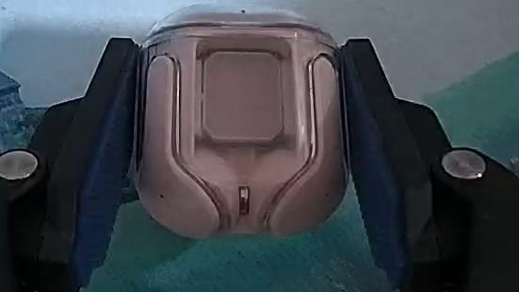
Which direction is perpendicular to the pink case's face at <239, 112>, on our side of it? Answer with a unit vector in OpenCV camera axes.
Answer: (0.10, -0.17, -0.98)
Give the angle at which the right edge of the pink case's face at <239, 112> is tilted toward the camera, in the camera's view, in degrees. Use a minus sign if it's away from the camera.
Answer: -4
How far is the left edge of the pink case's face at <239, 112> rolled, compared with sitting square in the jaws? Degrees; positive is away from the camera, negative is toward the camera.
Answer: -3
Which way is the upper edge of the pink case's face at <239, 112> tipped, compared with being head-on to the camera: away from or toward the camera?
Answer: Away.
